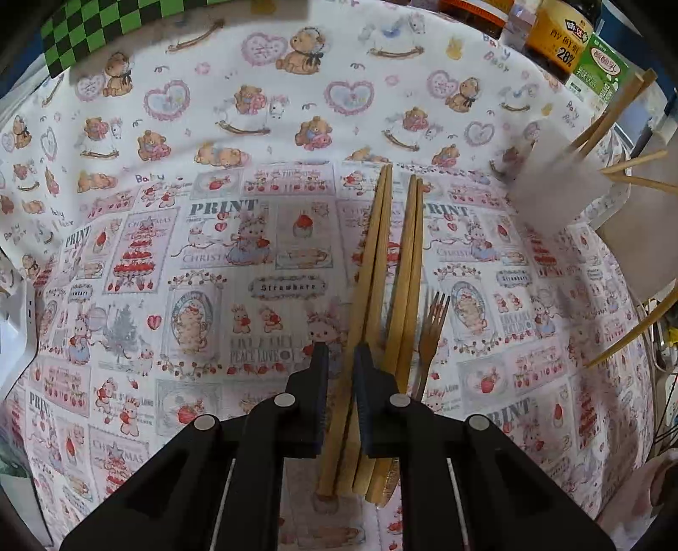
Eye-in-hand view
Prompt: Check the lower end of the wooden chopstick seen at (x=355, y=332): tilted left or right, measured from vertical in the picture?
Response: Left

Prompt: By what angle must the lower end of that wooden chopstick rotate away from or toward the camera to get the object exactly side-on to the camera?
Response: Turn it 31 degrees away from the camera

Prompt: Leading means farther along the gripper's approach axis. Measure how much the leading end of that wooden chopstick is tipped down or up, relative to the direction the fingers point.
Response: 45 degrees up

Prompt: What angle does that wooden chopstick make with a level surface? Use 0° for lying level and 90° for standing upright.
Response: 1 degree

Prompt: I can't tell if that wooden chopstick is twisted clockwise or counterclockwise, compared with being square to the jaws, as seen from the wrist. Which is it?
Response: Clockwise

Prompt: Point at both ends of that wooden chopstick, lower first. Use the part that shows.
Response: (x=320, y=495) and (x=382, y=166)

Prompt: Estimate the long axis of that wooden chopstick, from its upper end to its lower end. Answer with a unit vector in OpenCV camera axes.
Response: (-0.20, 0.83, -0.52)

